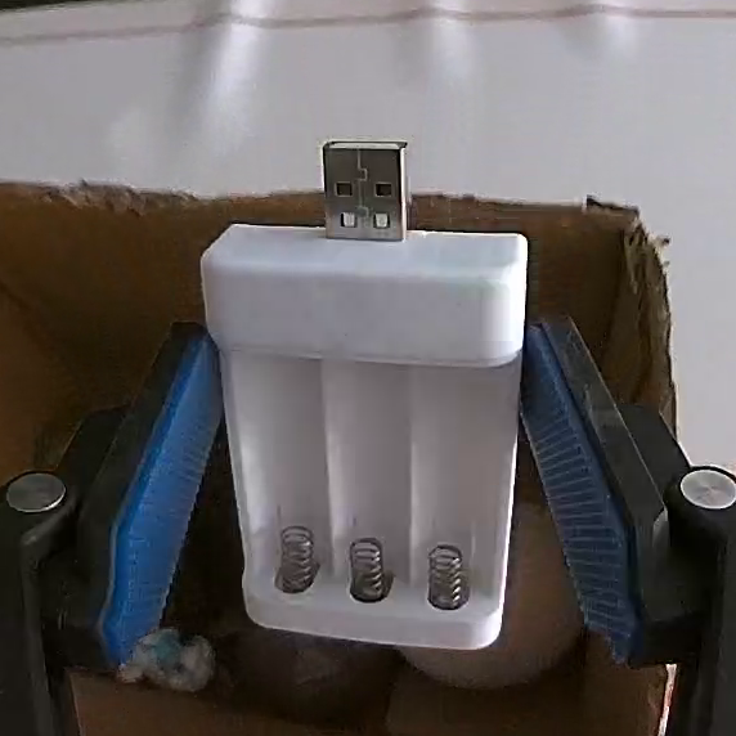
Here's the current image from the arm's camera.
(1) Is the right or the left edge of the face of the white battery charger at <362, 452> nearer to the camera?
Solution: right
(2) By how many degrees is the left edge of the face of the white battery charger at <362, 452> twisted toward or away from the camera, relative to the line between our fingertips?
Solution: away by 7°
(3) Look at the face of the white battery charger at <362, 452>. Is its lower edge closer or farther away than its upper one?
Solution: farther away
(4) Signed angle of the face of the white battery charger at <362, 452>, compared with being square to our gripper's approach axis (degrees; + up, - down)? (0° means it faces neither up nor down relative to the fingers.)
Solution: 7
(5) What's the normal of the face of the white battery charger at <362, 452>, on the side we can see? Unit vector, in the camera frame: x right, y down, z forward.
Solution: (-0.13, 0.42, -0.90)
